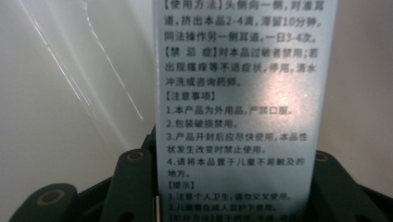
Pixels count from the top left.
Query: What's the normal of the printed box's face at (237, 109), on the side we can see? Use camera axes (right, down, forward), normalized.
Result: x=0.01, y=0.22, z=-0.97
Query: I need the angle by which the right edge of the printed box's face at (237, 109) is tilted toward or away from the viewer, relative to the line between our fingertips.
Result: 0°
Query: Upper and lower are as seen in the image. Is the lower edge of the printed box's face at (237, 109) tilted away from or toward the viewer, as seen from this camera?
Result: away
